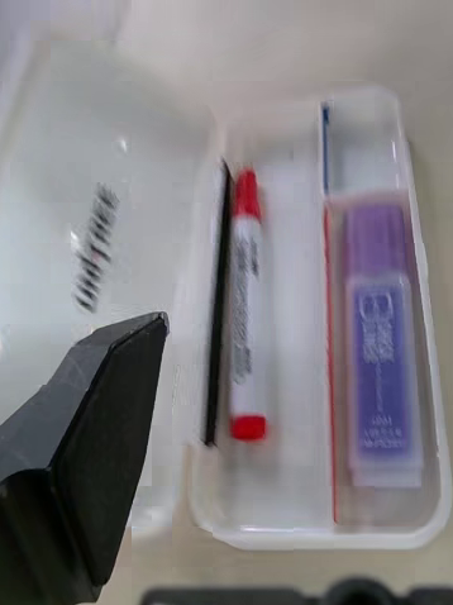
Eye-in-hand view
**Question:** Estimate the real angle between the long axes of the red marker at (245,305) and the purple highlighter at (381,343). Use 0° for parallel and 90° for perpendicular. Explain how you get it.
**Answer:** Ends: upper (247,170); lower (244,441)
Axis, lower to upper (right, down, forward): (0.02, -0.90, 0.44)
Other ends: upper (374,204); lower (386,487)
Other axis, lower to upper: (0.10, -0.89, 0.44)
Result: 4°

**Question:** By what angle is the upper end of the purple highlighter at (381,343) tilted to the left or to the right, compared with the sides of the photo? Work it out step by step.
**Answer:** Ends: upper (374,204); lower (386,487)
Result: 2° left

